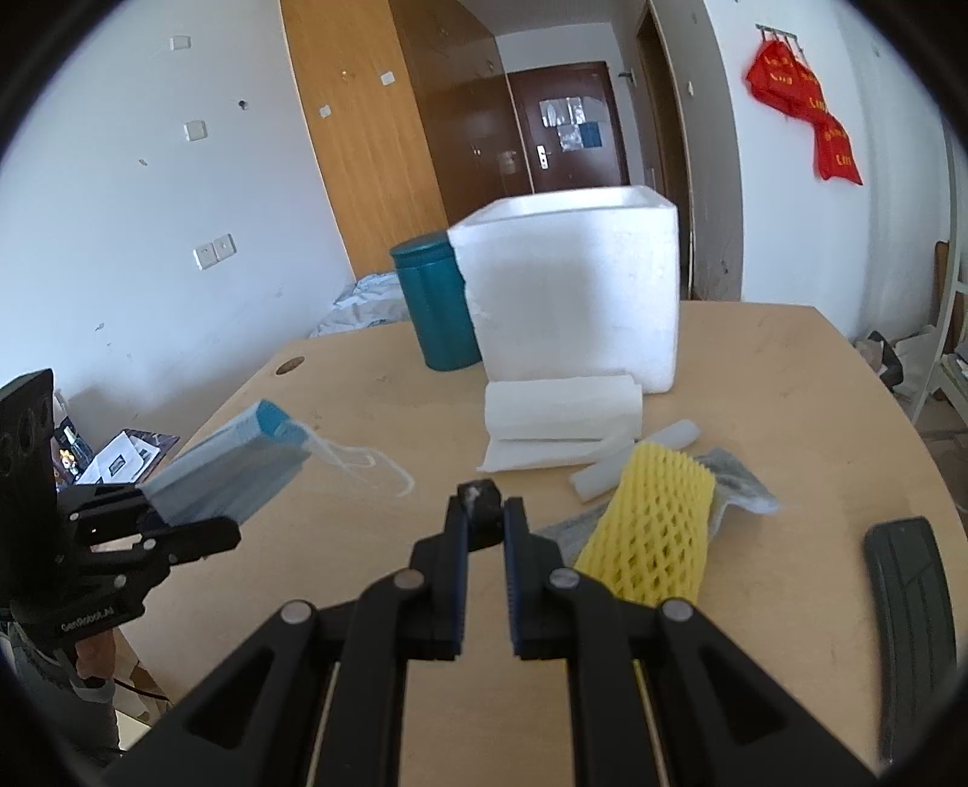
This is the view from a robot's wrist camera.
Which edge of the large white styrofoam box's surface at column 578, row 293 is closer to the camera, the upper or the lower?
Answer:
The upper edge
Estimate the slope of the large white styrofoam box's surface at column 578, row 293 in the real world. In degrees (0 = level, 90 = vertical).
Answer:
90°
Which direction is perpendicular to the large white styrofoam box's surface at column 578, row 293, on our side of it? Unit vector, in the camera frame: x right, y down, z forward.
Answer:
(-0.27, 0.59, -0.76)
